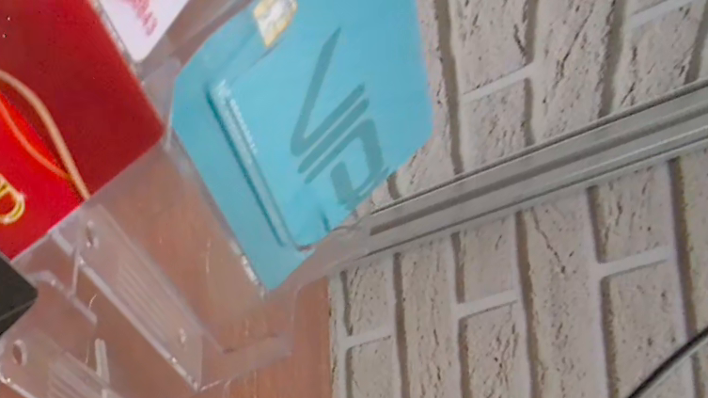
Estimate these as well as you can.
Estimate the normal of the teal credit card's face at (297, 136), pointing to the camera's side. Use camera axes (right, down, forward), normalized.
[0.68, 0.51, -0.53]

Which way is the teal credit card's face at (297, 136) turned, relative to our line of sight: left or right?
right

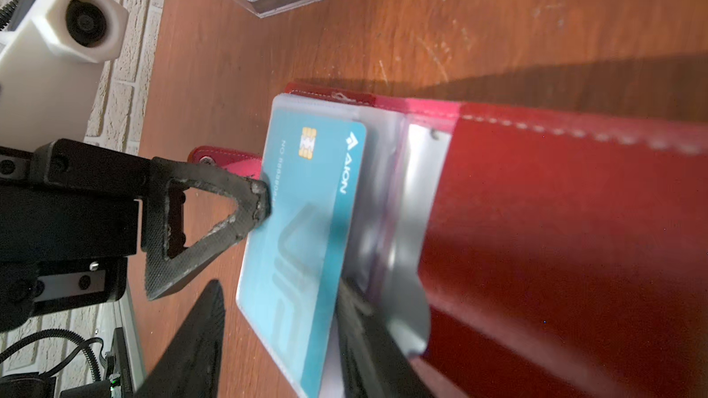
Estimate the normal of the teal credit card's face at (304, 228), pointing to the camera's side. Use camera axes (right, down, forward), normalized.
[-0.62, 0.01, -0.78]

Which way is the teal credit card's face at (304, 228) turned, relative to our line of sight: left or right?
left

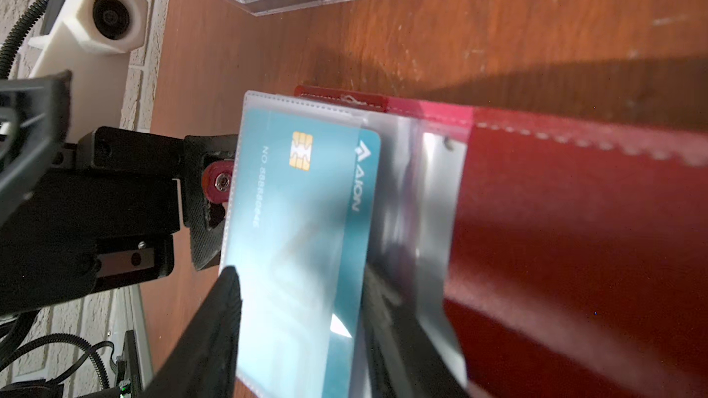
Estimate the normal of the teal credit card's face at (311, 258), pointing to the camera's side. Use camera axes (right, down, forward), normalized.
[-0.45, 0.21, -0.87]

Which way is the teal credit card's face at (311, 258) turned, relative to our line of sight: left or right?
left

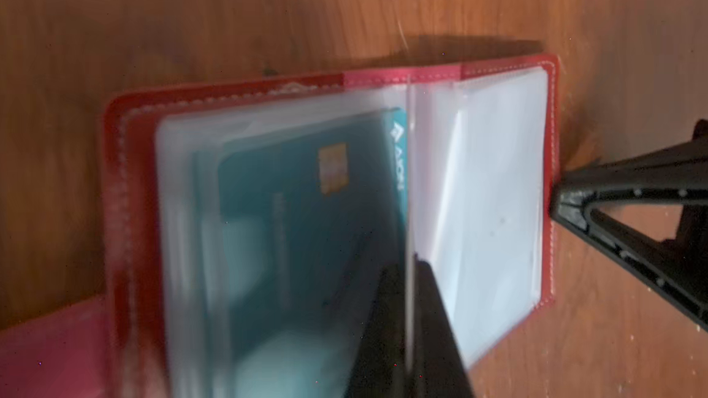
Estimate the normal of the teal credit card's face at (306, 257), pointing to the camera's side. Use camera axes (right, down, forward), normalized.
[0.52, 0.25, -0.82]

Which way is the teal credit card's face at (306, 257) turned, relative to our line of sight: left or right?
right

